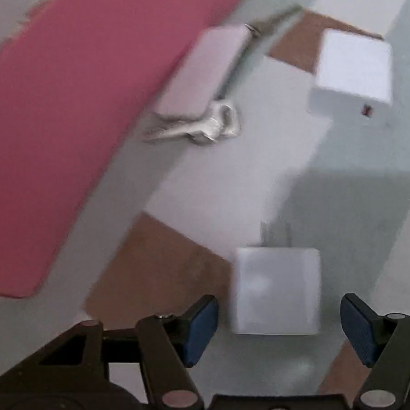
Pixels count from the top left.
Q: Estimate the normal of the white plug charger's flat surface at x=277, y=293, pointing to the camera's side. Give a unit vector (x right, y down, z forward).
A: x=-0.21, y=-0.38, z=-0.90
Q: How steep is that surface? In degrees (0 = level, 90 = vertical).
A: 5°
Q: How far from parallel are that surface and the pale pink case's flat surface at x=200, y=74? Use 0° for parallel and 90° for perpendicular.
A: 9°
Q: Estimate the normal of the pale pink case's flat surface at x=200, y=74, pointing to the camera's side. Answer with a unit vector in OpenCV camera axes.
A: x=-0.35, y=-0.33, z=-0.88
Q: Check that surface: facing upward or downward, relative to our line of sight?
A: Up
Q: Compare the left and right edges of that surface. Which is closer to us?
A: Right
